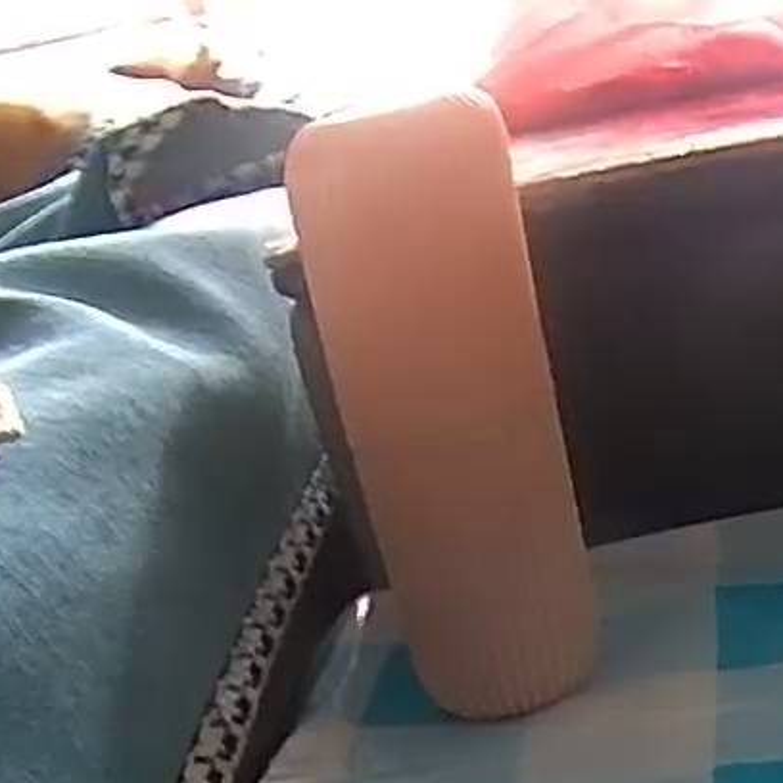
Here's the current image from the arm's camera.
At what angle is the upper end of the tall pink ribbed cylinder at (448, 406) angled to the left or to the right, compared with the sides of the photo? Left by 12 degrees.
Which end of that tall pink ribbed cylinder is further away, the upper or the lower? Lower.
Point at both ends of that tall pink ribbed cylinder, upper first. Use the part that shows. (388, 103) and (520, 713)
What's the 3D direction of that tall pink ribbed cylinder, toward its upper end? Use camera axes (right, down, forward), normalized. x=-0.25, y=-0.94, z=-0.22
